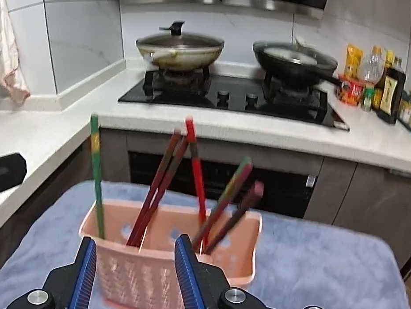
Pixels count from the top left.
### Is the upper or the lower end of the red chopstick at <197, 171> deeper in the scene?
The lower end.

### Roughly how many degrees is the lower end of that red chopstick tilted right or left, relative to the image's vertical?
8° right.

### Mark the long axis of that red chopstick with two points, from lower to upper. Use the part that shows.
<204, 225> and <188, 117>

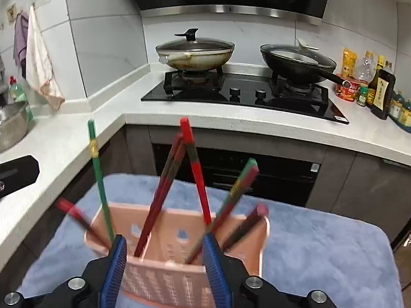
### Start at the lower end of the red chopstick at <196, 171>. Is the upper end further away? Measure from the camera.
No.

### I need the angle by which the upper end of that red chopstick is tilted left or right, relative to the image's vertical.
14° left.

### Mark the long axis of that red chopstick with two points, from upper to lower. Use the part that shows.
<183, 117> and <209, 224>

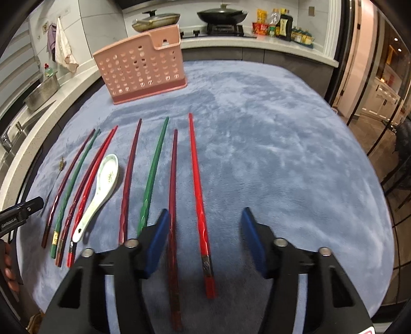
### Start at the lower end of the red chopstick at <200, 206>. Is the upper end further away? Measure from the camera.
Yes.

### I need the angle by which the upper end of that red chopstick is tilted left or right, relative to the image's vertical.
7° left.

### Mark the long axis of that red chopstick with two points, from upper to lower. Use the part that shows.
<190, 112> and <211, 298>

